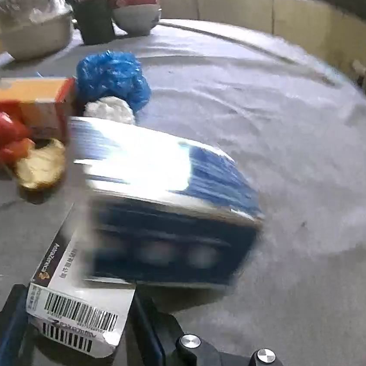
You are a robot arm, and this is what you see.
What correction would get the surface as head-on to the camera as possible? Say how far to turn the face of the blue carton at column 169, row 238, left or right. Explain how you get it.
Normal (right, down, forward): x=0.29, y=0.46, z=-0.84
Result: turn it left by 17°
